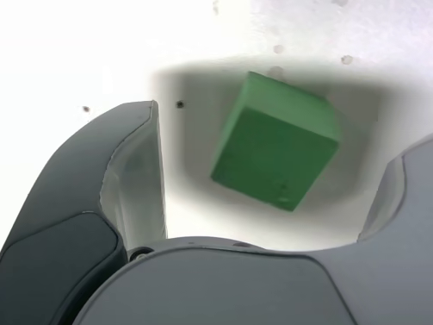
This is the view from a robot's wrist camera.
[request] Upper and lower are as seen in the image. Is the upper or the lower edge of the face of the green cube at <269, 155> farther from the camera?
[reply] Lower
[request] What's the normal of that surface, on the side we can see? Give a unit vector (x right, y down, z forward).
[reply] x=-0.11, y=0.53, z=-0.84
